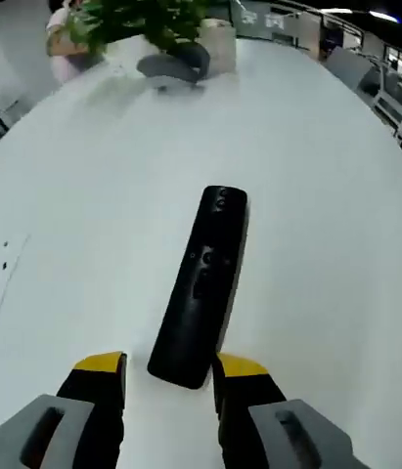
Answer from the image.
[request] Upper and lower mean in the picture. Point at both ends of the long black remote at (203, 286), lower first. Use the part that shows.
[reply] (171, 383) and (228, 186)
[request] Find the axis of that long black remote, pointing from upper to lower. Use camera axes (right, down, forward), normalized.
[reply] (-0.25, 0.86, -0.44)
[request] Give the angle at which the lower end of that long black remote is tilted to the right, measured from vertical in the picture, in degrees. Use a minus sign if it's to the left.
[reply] -16
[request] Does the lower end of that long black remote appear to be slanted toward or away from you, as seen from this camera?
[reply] Toward.
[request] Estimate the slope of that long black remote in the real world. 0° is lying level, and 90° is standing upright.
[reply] 1°.
